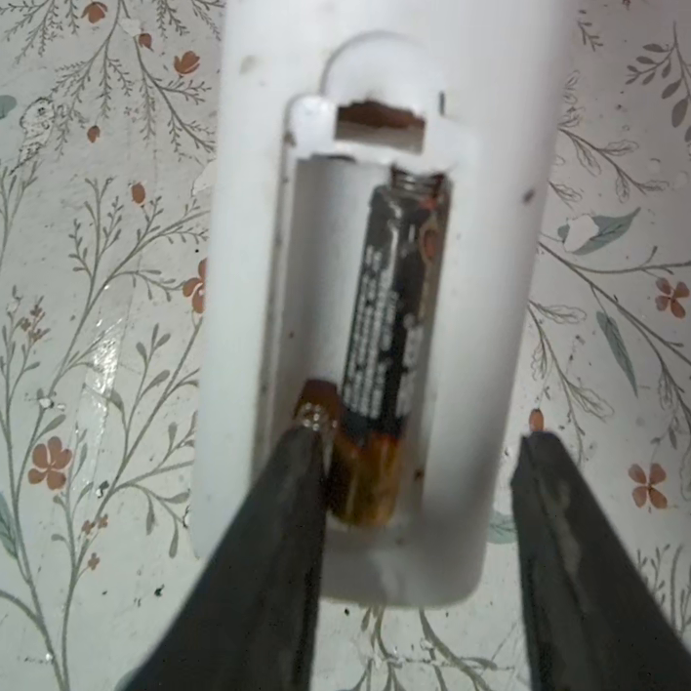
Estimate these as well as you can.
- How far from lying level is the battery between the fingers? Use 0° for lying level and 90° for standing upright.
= 28 deg
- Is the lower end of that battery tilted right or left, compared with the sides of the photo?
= left
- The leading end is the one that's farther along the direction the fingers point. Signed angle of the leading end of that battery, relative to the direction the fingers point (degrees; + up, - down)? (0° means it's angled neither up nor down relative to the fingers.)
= 66
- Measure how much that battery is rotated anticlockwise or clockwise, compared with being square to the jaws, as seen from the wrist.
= 10 deg clockwise
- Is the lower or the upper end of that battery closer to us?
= the upper end
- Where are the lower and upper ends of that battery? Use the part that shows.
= (357, 527) and (411, 169)
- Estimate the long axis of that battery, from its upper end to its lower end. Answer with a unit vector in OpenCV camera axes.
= (-0.13, 0.91, 0.40)
